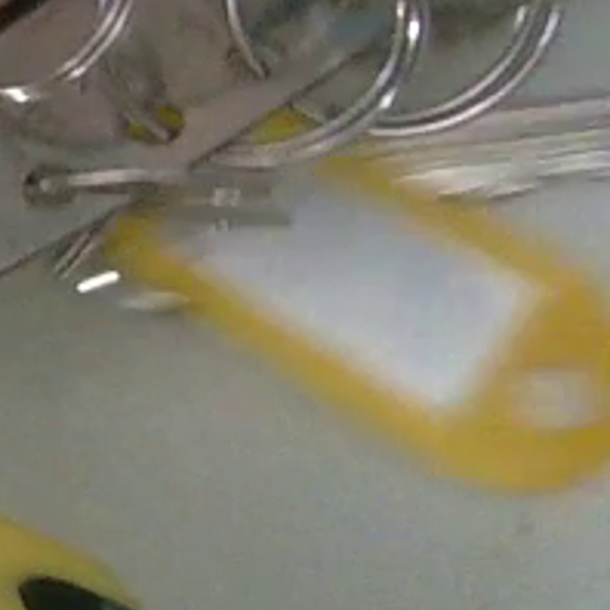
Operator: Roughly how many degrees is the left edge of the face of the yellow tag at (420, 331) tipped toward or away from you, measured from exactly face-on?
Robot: 6° toward.
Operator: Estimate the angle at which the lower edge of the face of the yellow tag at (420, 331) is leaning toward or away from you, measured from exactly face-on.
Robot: 1° toward.
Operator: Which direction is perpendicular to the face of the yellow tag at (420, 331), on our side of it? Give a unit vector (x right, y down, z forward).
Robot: (0.04, -0.03, -1.00)
